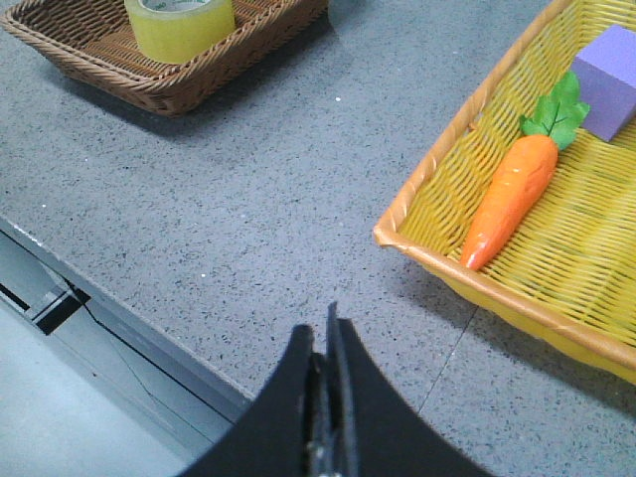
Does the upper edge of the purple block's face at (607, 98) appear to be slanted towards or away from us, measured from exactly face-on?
towards us
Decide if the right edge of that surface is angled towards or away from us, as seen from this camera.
towards us
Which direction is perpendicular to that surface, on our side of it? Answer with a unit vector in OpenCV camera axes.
[-0.71, 0.63, -0.31]
